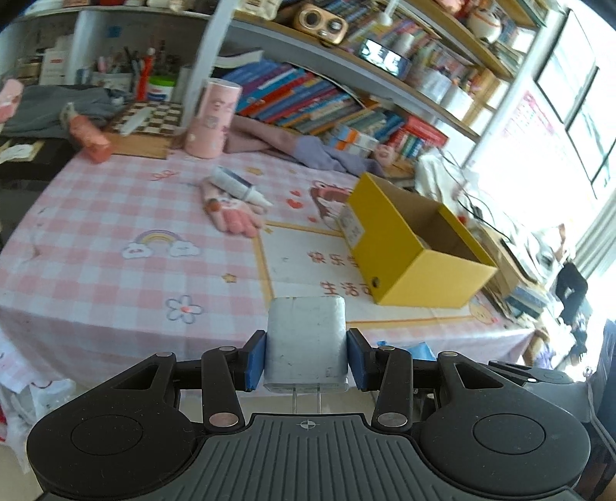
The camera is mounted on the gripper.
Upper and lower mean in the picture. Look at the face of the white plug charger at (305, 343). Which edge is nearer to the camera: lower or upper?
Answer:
The lower edge.
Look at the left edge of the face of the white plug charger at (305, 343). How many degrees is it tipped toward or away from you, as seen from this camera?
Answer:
1 degree away from me.
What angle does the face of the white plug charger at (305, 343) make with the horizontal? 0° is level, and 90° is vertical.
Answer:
26 degrees.
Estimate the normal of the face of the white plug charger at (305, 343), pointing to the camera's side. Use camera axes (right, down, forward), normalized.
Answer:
(-0.01, -0.66, -0.76)
